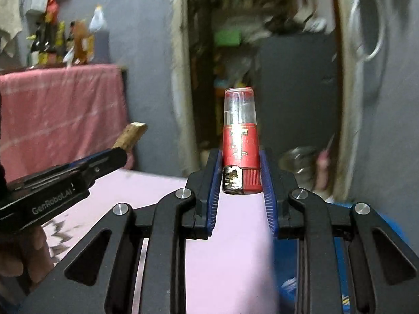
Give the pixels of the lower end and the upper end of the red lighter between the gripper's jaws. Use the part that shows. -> [243, 194] and [237, 87]
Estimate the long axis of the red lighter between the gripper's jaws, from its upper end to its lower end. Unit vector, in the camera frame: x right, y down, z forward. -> (-0.04, 0.89, -0.46)
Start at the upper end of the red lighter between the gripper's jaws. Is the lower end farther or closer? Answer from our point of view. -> closer
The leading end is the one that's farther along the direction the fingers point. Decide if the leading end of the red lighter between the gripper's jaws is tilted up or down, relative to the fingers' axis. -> up
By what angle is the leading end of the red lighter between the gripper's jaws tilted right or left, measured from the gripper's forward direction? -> 3 degrees left
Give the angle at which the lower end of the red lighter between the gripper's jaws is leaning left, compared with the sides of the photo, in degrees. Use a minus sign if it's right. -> -3
